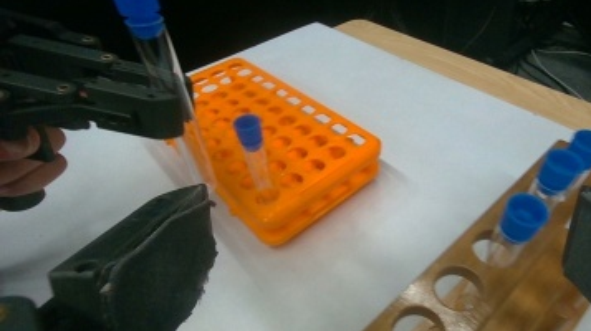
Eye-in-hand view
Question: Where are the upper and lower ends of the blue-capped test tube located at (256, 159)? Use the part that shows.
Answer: (244, 115) and (268, 203)

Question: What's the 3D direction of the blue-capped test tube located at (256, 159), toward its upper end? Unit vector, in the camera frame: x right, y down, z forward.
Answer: (-0.11, -0.69, -0.72)

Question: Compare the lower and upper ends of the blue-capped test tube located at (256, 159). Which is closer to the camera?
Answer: upper

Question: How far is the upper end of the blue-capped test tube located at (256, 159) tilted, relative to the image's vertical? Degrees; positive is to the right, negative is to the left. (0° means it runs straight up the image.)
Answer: -15

